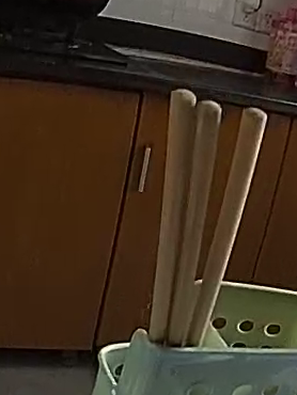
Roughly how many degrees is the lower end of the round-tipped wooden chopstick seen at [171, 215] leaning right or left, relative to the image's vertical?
6° left
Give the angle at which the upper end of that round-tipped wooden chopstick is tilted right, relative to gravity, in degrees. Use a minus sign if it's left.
-6
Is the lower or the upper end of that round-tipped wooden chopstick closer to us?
Upper
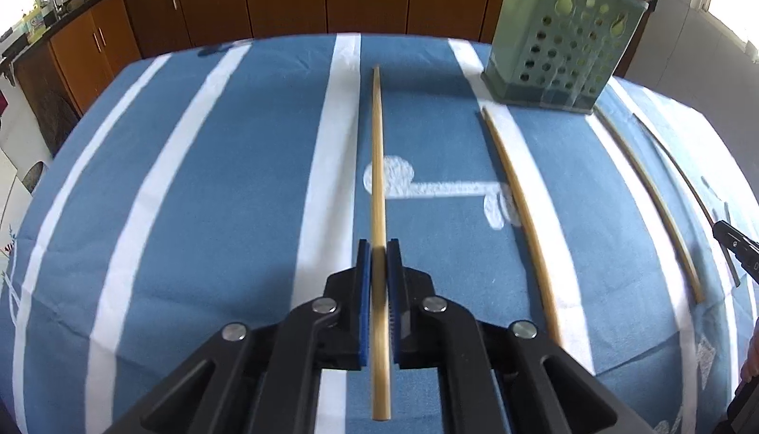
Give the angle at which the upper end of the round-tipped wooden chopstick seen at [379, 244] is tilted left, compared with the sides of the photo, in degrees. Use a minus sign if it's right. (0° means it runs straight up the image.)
1
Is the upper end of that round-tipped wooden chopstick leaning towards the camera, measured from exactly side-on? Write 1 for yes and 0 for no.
0
